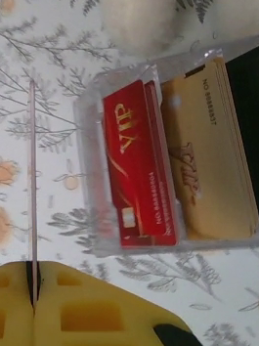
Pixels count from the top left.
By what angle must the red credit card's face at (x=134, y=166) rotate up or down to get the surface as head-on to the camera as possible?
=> Turn it down by 1 degree
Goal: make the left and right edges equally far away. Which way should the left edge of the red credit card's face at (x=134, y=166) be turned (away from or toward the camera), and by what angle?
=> Turn it toward the camera by 44 degrees
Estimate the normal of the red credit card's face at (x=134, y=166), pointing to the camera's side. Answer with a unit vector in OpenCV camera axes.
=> x=-0.70, y=0.00, z=-0.71
